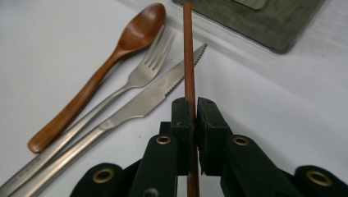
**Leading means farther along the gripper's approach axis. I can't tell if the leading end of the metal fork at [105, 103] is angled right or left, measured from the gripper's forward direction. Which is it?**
Right.

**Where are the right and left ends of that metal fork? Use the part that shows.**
[179, 39] and [0, 195]

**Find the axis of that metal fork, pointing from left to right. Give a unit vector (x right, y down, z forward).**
(0.69, -0.68, 0.25)

